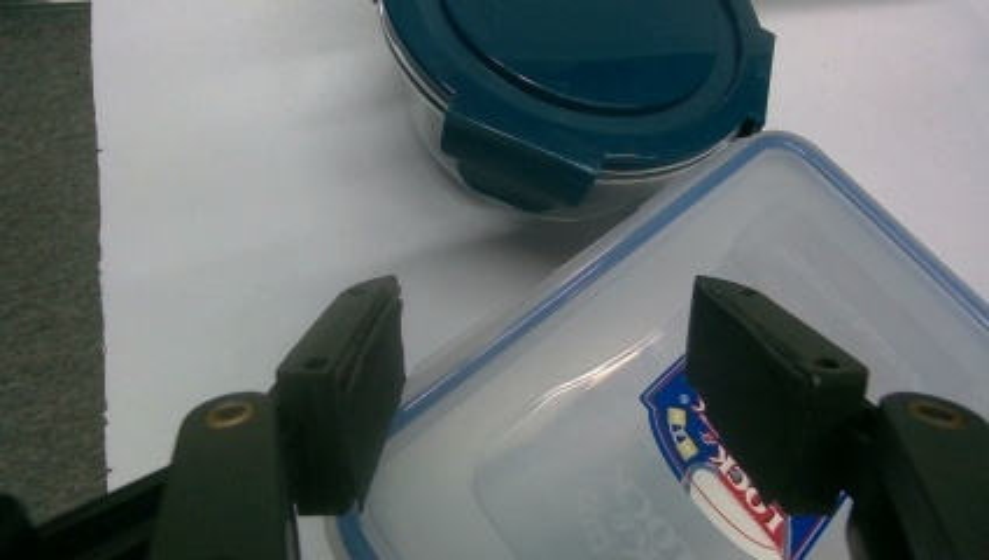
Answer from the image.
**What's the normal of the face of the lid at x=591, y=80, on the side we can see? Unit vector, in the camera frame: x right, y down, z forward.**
[0.18, -0.38, -0.91]

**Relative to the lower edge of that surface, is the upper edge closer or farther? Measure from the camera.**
farther

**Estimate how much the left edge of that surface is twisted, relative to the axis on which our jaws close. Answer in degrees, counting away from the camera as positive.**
-11

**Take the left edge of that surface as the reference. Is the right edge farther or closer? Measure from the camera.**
farther

